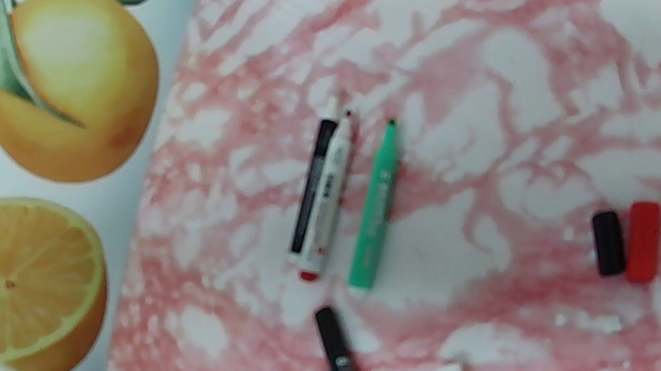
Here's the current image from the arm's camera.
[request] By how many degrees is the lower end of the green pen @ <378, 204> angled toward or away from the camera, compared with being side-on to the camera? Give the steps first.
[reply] Ends: lower <360, 288>; upper <394, 119>
Axis, upper to lower (right, down, forward): [-0.21, 0.96, -0.18]
Result: Toward by 10°
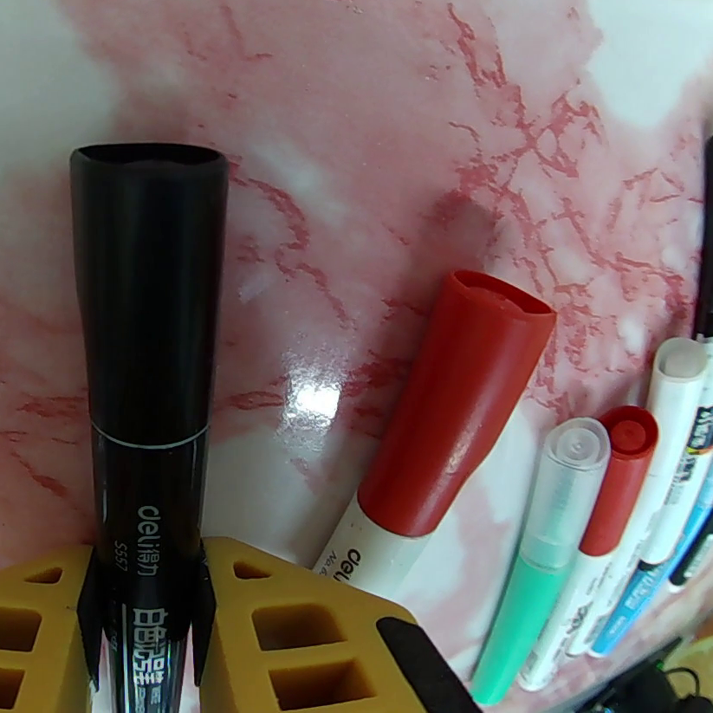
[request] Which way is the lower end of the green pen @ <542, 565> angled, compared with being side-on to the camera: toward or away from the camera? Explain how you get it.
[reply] Ends: lower <478, 703>; upper <585, 417>
Axis, upper to lower (right, down, forward): [0.09, 0.84, 0.53]
Result: Away
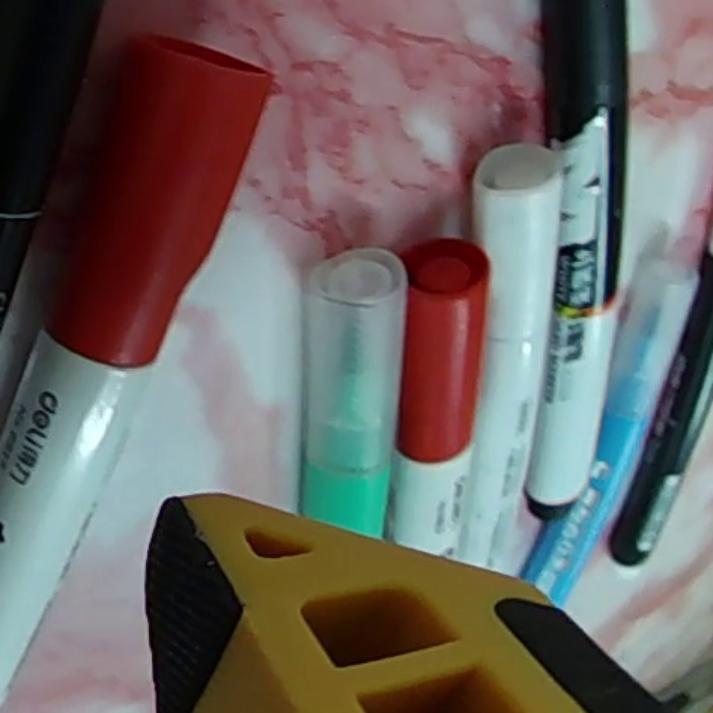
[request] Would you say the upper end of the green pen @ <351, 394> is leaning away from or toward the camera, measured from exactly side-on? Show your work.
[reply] Ends: upper <355, 249>; lower <340, 537>
Axis, lower to upper (right, down, forward): [0.00, -0.84, -0.55]
Result: Toward
